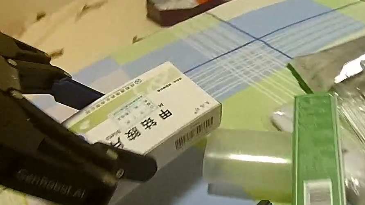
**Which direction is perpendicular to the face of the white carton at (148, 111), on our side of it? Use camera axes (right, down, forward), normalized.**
[-0.10, -0.73, -0.68]

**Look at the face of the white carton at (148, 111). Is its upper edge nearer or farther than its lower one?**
farther

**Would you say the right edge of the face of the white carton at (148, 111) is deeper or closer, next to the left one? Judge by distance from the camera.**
closer

